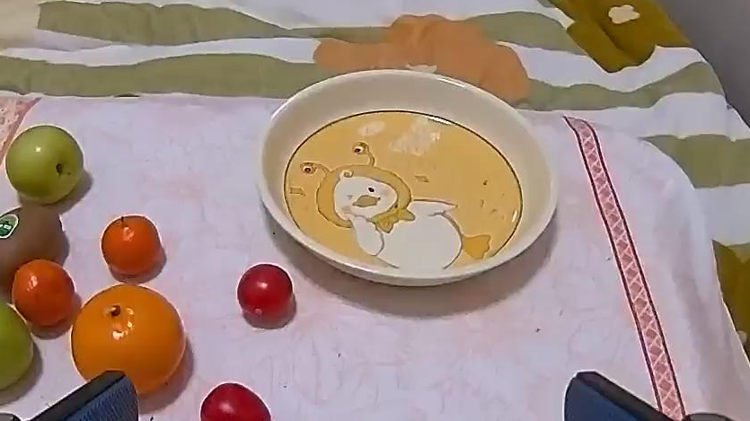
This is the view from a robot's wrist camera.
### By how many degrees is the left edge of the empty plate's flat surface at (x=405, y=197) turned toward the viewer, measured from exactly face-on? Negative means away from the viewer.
8

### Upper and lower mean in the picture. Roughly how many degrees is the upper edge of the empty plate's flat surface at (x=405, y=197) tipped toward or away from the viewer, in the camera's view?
44° away

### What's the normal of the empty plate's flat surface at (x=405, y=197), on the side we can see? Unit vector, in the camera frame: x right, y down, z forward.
[0.06, -0.68, -0.73]

